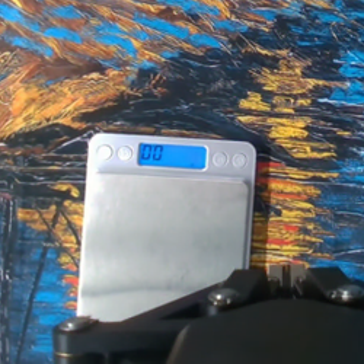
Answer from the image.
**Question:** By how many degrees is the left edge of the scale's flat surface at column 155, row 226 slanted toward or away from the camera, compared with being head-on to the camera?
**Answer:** away by 13 degrees

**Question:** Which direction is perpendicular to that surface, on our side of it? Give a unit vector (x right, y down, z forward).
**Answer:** (-0.18, 0.06, -0.98)

